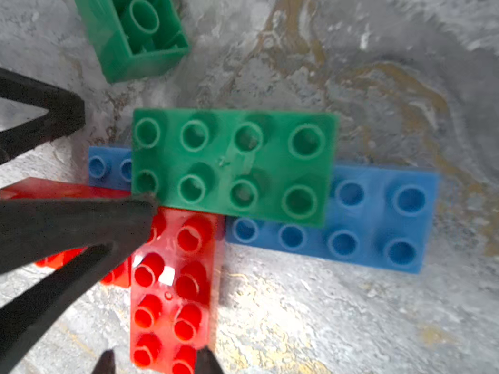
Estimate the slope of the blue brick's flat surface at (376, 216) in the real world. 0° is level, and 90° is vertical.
3 degrees
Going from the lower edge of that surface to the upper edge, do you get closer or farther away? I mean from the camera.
closer
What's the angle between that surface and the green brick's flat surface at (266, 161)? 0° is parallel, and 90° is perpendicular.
7 degrees
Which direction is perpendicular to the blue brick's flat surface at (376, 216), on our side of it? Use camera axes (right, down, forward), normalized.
[-0.05, 0.13, -0.99]
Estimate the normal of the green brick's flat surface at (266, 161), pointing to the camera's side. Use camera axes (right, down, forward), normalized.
[-0.16, 0.10, -0.98]
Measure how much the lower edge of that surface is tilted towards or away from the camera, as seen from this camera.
2 degrees away
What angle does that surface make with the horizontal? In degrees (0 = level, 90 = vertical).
6 degrees
